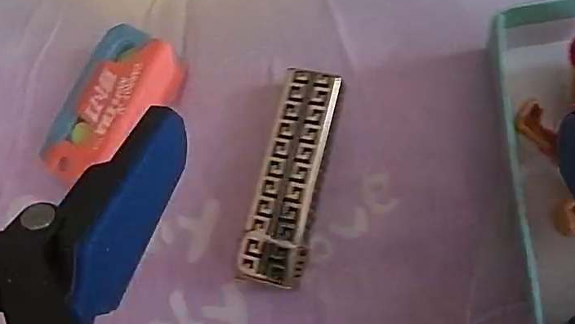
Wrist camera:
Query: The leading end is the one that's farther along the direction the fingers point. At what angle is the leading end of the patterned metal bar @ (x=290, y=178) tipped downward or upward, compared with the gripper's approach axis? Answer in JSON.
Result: {"direction": "up", "degrees": 41}
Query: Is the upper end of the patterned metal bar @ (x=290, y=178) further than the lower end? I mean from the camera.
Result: yes
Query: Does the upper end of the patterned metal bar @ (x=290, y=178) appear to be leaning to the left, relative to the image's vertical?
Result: no
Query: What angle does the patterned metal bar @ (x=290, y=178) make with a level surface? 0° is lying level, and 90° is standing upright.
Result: 1 degree
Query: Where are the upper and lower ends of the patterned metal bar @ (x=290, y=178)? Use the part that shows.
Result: (x=313, y=69) and (x=268, y=285)
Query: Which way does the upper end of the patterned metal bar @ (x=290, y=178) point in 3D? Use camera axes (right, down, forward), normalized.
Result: (0.21, -0.96, 0.19)
